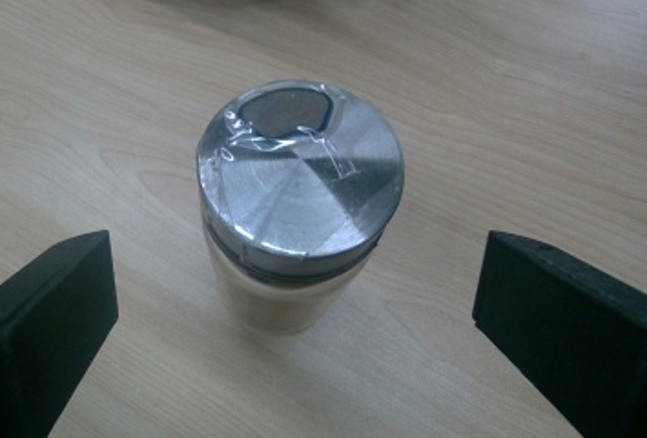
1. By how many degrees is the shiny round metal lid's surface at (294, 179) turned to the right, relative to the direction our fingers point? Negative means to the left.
2
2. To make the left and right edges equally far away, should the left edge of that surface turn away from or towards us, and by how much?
Turn it 7° away from us.
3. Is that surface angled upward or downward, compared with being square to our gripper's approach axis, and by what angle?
38° up.
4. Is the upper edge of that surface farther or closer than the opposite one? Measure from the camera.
Farther.
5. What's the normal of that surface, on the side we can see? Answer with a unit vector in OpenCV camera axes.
(0.18, -0.36, -0.91)
